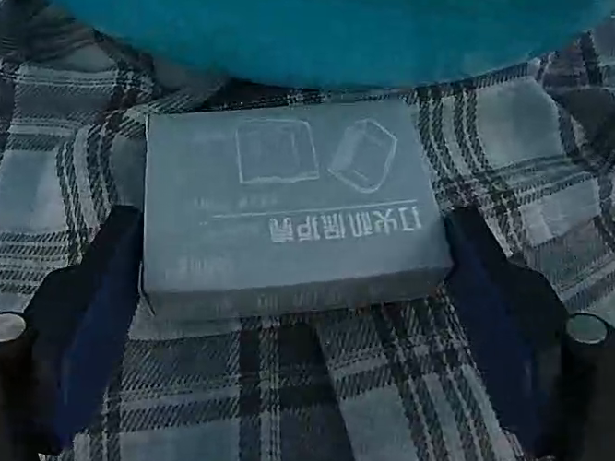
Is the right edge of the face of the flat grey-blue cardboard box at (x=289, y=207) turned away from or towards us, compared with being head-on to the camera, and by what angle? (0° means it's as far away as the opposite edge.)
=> Away by 3 degrees
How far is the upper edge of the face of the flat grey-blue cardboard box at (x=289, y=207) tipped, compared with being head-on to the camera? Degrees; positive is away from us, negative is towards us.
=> 25
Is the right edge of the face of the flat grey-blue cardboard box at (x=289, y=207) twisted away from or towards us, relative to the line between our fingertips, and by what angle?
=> Away by 2 degrees
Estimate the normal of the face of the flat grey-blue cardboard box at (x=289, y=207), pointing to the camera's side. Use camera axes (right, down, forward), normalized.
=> x=0.08, y=-0.38, z=-0.92
